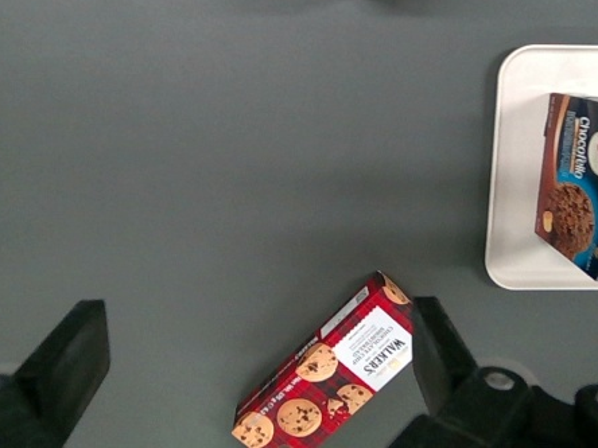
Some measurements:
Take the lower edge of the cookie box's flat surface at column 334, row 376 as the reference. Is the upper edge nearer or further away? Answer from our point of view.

nearer

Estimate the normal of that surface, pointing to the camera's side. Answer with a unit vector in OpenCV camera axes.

x=-0.04, y=0.32, z=-0.95

